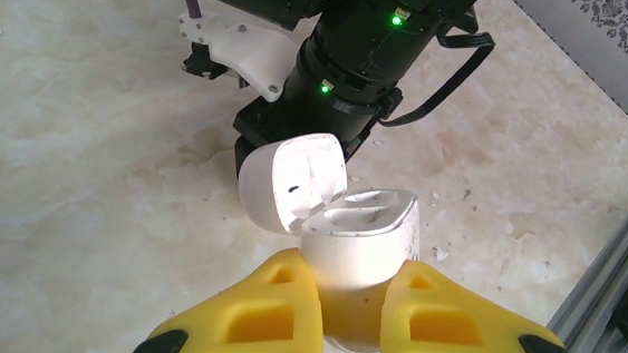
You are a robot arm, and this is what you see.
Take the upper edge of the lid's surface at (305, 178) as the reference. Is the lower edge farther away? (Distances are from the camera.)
No.

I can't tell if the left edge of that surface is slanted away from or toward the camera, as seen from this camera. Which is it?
Toward.

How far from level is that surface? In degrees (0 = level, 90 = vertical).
44 degrees.

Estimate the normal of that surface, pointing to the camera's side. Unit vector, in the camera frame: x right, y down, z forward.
x=0.89, y=-0.15, z=-0.44

